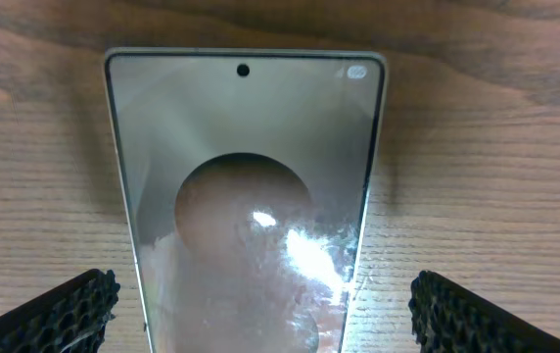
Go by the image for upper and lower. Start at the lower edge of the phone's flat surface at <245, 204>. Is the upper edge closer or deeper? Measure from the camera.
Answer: Closer.
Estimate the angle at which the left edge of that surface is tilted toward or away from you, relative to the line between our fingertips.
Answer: 0 degrees.
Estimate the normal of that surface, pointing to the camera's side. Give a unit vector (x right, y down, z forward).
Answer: [0.04, 0.37, -0.93]
